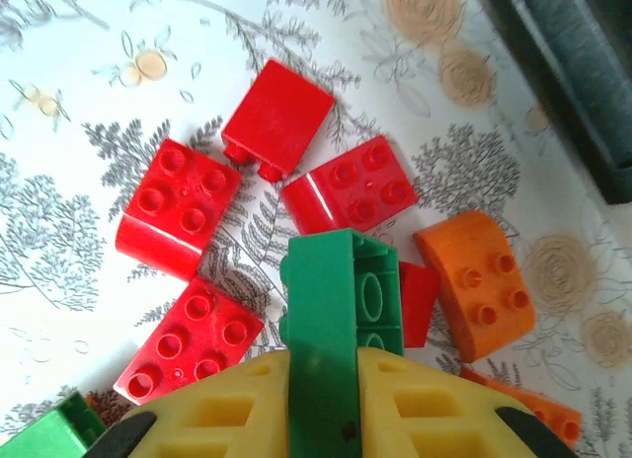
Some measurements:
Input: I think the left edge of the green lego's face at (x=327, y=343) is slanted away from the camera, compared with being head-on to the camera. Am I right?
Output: yes
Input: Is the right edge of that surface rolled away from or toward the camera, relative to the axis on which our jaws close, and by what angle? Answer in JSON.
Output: {"direction": "toward", "degrees": 23}
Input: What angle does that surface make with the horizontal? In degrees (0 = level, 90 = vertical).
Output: 36°
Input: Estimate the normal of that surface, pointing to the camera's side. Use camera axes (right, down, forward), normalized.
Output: [-0.39, -0.29, -0.87]
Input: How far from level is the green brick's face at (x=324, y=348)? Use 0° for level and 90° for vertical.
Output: 36°
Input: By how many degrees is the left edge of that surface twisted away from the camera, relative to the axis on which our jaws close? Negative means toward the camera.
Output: 22
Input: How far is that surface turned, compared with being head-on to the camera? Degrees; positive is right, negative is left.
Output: -22
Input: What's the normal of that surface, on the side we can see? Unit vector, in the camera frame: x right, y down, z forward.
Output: [-0.39, -0.29, -0.87]
